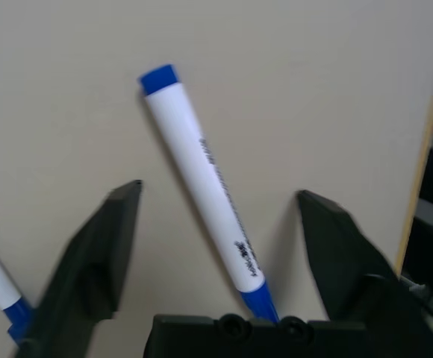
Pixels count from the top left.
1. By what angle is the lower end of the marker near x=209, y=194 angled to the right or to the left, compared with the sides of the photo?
24° right
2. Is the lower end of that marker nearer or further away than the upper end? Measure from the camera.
further away
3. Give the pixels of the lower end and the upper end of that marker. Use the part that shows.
x=267, y=325 and x=153, y=70
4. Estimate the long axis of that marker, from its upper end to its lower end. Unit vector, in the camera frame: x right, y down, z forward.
x=0.38, y=0.88, z=0.28
